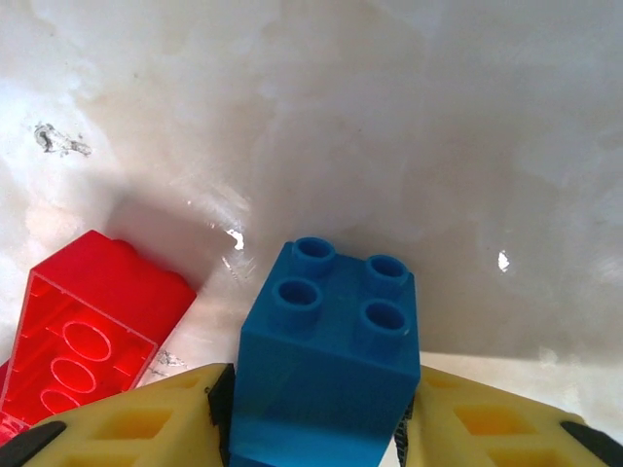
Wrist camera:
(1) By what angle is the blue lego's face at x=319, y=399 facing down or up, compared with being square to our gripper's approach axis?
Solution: 0 degrees
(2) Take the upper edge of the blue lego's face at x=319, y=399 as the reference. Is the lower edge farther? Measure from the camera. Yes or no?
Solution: yes
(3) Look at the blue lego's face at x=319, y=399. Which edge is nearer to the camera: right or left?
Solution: right
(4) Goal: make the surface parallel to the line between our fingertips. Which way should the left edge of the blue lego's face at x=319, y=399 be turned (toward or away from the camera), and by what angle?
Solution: turn it 7 degrees toward the camera
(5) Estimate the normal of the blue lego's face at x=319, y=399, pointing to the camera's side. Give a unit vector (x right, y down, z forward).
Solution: [-0.12, 0.43, -0.90]
